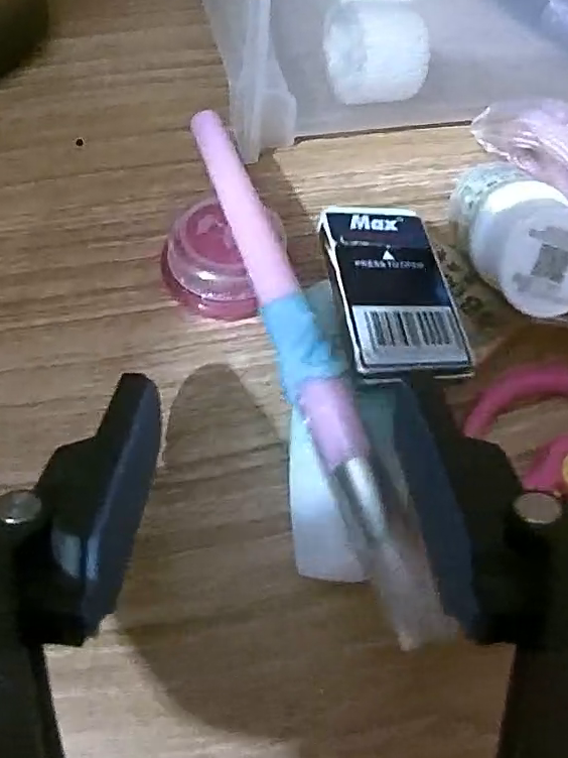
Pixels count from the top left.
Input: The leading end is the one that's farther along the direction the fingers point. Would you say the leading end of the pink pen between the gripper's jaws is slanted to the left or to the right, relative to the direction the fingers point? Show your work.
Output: Ends: upper <199, 112>; lower <429, 640>
Axis, lower to upper (right, down, forward): [-0.34, -0.83, 0.44]
Fingers: [-0.02, -0.48, 0.88]
Result: Left
